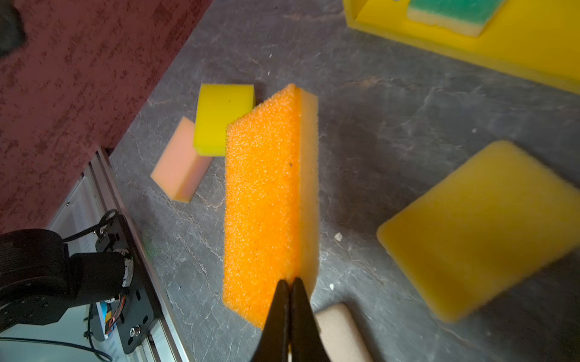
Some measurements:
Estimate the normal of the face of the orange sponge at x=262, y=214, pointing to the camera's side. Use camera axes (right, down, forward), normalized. (-0.71, -0.08, -0.70)
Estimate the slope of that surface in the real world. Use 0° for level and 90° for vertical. 22 degrees.
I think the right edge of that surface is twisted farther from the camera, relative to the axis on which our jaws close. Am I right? No.
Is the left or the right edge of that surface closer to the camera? The right edge.
